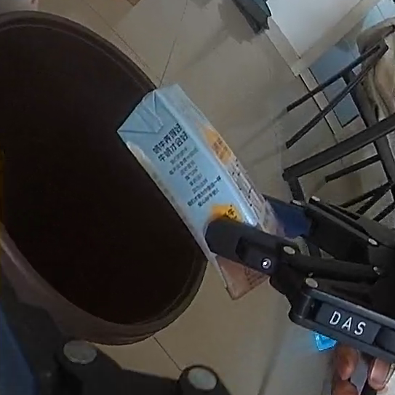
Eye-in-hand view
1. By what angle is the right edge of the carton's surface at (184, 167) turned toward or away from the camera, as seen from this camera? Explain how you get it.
Normal (right, down, forward): [0.00, 0.18, -0.98]
Result: 2° toward
